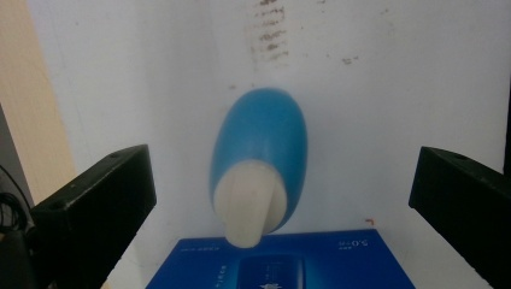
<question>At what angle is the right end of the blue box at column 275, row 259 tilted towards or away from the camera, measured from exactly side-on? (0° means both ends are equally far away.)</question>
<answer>6° towards the camera</answer>
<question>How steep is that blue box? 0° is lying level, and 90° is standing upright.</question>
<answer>2°</answer>
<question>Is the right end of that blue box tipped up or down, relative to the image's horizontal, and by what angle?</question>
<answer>1° up</answer>
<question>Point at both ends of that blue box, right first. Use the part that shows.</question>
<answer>column 406, row 256 and column 150, row 261</answer>
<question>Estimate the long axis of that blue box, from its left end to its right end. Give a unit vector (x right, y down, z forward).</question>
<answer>x=0.99, y=-0.08, z=-0.13</answer>
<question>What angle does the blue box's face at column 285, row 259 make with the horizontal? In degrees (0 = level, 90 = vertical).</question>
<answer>89°</answer>
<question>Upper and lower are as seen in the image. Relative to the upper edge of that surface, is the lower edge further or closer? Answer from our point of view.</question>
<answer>closer</answer>
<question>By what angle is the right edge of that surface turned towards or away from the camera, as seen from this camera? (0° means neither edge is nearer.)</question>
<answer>6° towards the camera</answer>
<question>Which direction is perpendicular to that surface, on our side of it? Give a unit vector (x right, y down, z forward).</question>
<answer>x=-0.11, y=-0.97, z=-0.22</answer>
